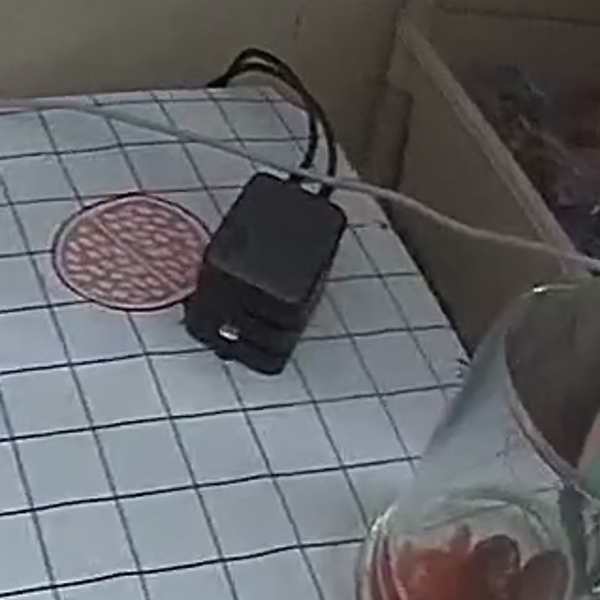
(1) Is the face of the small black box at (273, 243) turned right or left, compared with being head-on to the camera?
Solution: right
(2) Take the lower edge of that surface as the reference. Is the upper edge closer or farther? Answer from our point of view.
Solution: farther
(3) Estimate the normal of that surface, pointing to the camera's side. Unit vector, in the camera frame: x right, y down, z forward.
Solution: x=0.26, y=-0.68, z=-0.68
